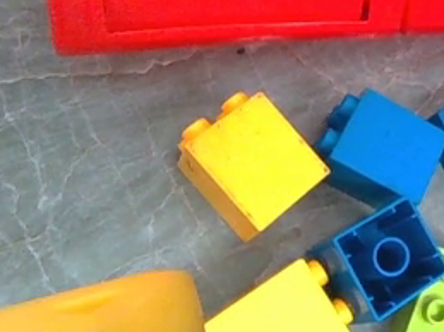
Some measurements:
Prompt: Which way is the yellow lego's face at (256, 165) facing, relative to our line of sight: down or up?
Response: Up.

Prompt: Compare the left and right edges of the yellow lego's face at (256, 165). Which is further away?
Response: Right.

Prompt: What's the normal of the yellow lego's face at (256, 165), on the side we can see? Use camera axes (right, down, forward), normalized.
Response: [0.11, -0.21, -0.97]

